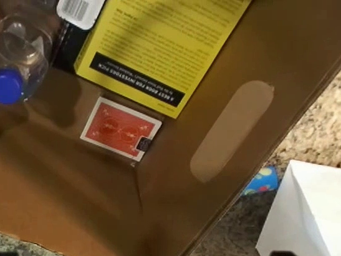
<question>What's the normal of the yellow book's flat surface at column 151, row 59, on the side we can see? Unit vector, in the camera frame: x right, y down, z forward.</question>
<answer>x=0.14, y=0.40, z=-0.90</answer>
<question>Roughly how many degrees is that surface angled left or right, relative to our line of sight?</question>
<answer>6° right.</answer>
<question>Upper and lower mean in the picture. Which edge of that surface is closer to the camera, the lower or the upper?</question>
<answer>The upper edge.</answer>
